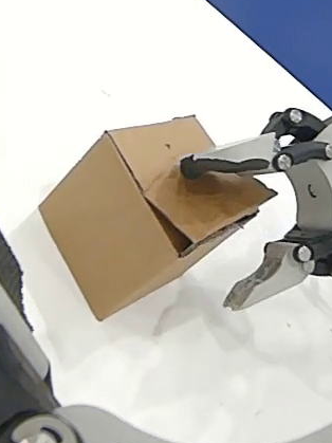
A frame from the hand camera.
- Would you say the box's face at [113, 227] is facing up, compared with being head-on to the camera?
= No
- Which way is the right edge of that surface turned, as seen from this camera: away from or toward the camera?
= Toward
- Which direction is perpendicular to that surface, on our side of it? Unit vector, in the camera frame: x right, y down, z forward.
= (-0.58, 0.25, -0.78)
